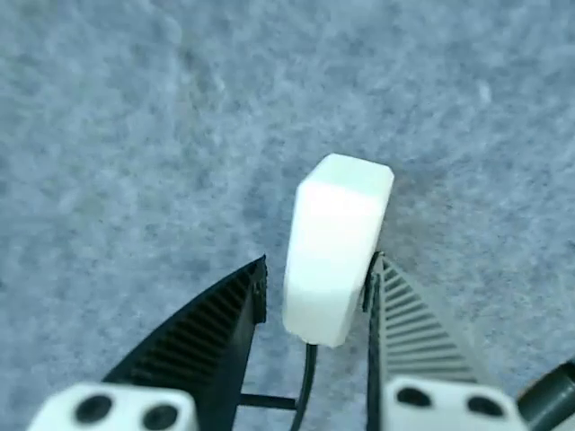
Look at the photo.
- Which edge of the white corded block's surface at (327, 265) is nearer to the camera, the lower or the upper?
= Upper
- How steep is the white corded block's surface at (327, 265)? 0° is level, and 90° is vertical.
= 16°
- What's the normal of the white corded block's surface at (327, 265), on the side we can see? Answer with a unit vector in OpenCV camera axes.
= (-0.23, 0.39, -0.89)
